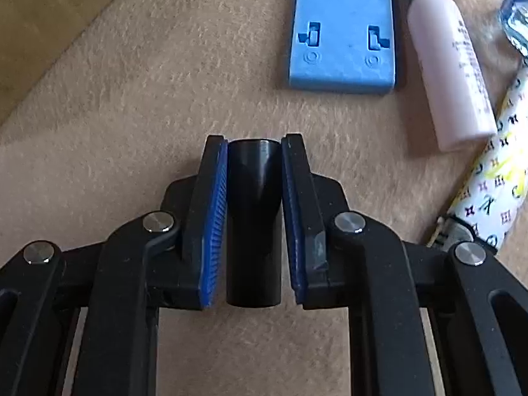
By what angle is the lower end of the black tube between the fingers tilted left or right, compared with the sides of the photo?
1° left
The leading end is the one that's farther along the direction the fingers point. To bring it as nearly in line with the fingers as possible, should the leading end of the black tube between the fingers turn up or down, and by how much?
turn it 56° down
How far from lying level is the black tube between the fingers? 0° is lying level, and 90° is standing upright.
7°
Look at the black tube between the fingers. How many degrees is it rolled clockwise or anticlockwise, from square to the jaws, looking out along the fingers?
1° clockwise
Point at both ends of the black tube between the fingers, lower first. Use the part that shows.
(251, 307) and (255, 139)
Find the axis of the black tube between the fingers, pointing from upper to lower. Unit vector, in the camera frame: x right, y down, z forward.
x=-0.02, y=1.00, z=0.06
